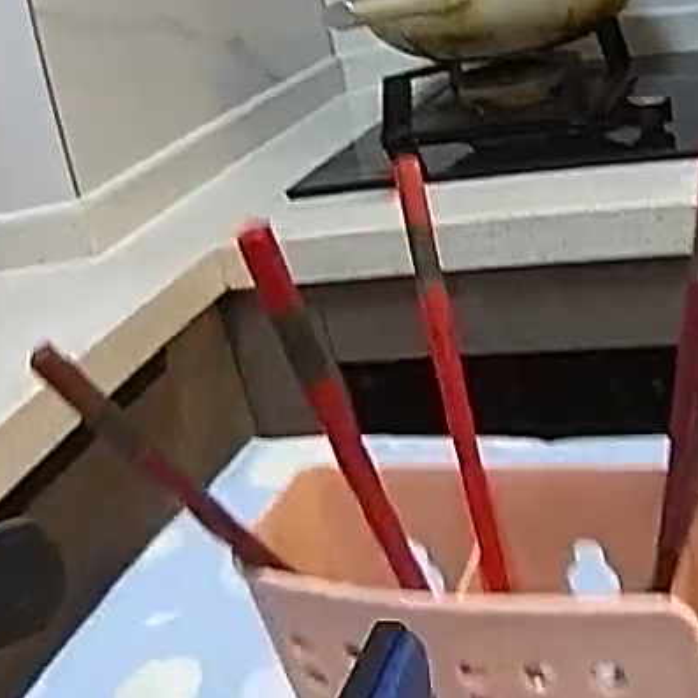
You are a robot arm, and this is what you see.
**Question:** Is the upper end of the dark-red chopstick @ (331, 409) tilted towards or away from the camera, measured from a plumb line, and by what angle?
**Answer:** 0 degrees.

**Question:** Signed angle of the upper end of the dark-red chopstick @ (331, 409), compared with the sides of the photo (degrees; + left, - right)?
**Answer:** 25

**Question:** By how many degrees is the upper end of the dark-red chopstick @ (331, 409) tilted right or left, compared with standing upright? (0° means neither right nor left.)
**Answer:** Left by 8 degrees.

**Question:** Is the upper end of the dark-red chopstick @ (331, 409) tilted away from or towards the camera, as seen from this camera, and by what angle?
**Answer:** Towards the camera by 27 degrees.

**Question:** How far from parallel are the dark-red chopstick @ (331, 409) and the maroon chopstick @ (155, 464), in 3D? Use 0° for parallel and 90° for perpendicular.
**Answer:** 17 degrees.

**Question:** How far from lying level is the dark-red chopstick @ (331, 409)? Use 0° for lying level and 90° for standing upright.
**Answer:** 82 degrees.

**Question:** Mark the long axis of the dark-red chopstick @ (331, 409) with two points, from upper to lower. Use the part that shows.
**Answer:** (249, 222) and (420, 593)

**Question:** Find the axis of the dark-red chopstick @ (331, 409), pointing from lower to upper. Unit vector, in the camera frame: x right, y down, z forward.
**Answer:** x=-0.37, y=-0.84, z=-0.39

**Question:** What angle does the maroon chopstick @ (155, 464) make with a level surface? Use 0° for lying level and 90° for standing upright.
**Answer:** 65 degrees.

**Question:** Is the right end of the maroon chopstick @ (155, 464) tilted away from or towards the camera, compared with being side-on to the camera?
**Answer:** Away from the camera.

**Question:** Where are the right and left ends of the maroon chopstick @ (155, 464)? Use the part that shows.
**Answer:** (281, 575) and (33, 349)

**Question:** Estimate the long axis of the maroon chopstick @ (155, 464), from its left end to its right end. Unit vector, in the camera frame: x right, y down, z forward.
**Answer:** x=0.59, y=0.65, z=0.48

